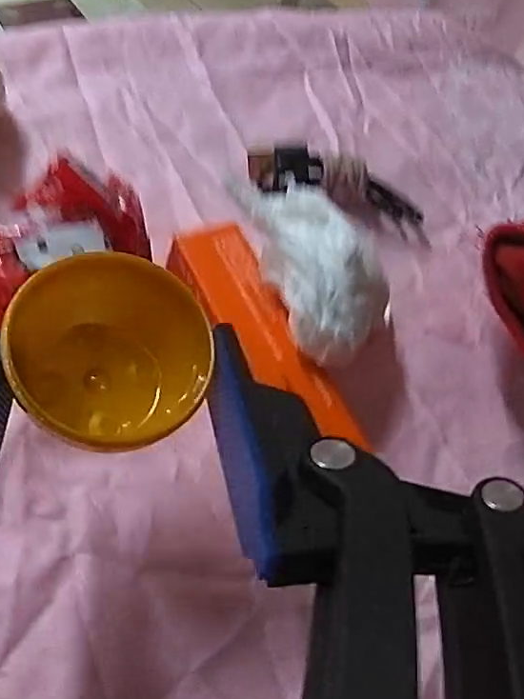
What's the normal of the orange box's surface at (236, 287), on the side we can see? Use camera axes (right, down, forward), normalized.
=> x=0.26, y=-0.50, z=-0.83
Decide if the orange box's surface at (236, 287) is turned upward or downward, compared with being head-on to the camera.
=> Upward.
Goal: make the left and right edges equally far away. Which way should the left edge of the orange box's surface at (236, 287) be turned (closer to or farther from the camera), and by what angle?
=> Turn it 16 degrees farther from the camera.
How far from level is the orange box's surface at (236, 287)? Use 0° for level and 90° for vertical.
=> 2 degrees.
